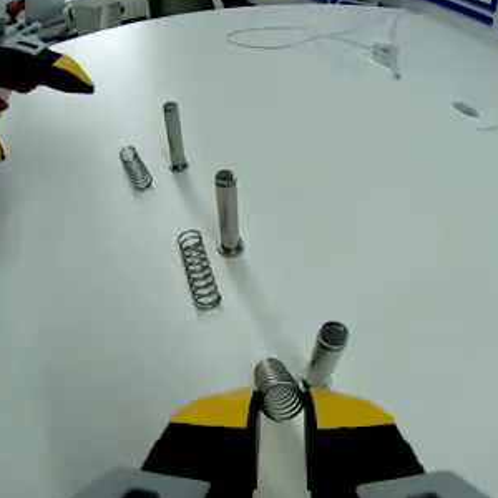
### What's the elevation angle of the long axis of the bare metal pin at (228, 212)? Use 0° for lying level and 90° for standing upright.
89°

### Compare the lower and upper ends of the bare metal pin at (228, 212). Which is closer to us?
Upper

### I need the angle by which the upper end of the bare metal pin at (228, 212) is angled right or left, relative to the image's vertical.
4° left

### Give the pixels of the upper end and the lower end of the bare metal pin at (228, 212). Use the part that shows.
(225, 169) and (231, 255)

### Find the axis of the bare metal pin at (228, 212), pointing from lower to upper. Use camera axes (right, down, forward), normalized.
(-0.02, -0.64, -0.77)

